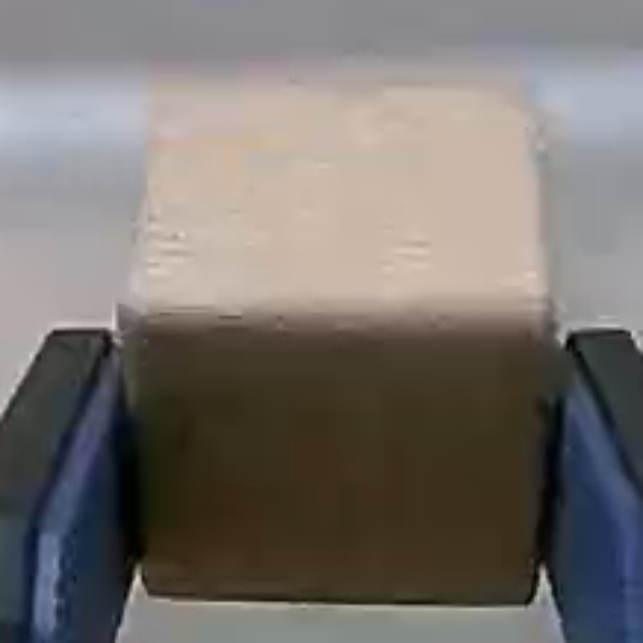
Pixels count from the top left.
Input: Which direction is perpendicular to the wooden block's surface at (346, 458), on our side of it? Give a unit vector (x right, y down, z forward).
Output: (-0.05, 0.38, -0.92)
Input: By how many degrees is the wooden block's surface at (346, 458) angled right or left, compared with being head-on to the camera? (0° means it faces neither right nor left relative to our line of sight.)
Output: 2° left.
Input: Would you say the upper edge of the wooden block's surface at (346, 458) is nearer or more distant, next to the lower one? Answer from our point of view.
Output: Nearer.
